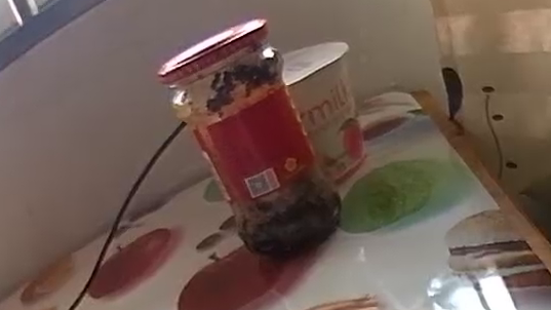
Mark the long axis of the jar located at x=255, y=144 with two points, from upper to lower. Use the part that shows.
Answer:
x=207, y=38 and x=306, y=250
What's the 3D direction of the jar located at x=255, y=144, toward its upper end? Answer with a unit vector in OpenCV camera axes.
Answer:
[-0.41, -0.87, -0.28]
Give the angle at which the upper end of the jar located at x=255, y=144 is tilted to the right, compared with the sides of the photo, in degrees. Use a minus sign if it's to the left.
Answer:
-25
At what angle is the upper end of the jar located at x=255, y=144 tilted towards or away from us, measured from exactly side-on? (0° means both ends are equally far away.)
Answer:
15 deg towards
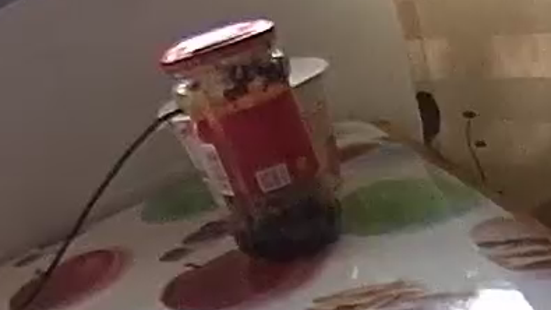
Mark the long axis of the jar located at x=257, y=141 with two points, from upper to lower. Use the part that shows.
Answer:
x=210, y=30 and x=302, y=255
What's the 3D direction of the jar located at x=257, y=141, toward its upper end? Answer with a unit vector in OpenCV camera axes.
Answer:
[-0.33, -0.90, -0.27]
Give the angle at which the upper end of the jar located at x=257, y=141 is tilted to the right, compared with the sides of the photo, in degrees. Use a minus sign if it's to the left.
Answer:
-22
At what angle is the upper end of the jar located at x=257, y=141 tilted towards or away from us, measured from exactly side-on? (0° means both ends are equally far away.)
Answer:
15 deg towards
